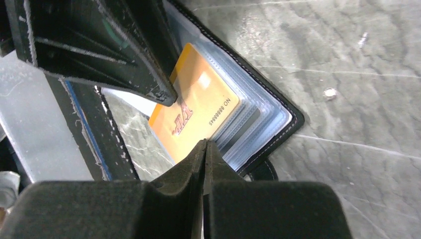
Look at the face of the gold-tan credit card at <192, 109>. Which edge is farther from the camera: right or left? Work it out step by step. Normal (right, down, forward): x=-0.55, y=0.21, z=-0.81
Result: the left edge
